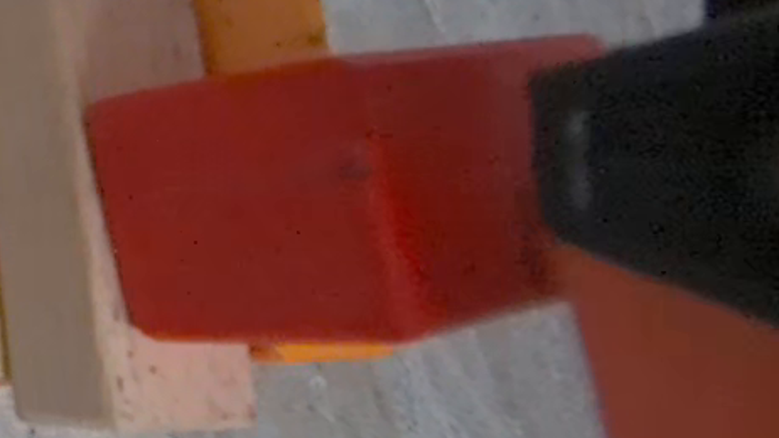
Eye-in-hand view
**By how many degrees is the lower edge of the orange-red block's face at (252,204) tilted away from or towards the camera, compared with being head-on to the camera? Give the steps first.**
Normal (right, down, forward): [-0.40, 0.12, -0.91]
Result: 8 degrees away from the camera

